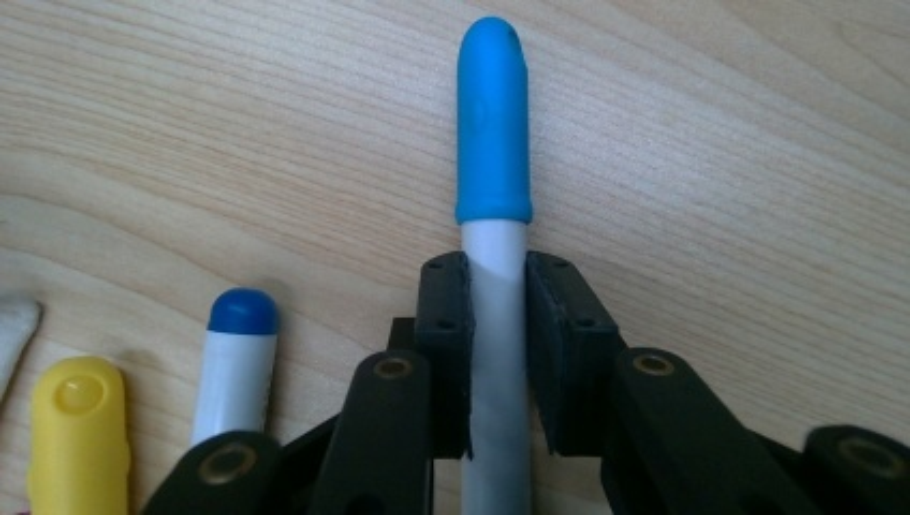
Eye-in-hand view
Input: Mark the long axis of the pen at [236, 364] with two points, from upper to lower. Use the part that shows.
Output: [248, 288] and [223, 446]
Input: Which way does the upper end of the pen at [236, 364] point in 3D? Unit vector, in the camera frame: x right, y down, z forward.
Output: [0.13, -0.99, 0.07]
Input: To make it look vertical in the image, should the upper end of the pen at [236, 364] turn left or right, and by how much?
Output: Turn it left by 9°
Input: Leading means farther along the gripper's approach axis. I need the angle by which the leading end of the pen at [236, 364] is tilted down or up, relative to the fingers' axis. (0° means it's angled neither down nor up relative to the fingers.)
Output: Up by 68°
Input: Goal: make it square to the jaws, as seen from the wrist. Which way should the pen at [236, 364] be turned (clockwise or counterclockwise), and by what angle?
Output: Turn it counterclockwise by 8°
